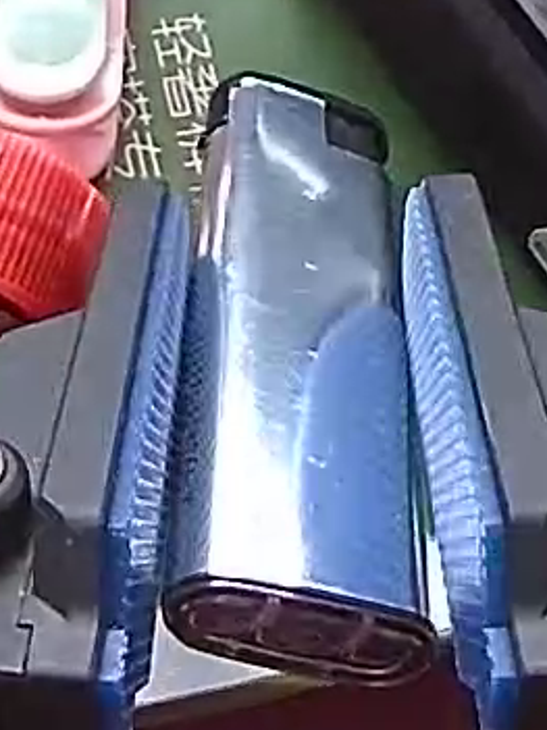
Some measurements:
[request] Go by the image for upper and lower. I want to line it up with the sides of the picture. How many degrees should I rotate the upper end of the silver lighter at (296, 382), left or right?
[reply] 0°
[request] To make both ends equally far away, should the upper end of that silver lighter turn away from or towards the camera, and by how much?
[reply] turn it towards the camera by 44°
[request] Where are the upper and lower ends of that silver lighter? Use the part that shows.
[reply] (295, 76) and (297, 686)
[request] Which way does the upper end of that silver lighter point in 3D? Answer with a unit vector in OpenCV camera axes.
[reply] [0.01, -0.75, 0.67]
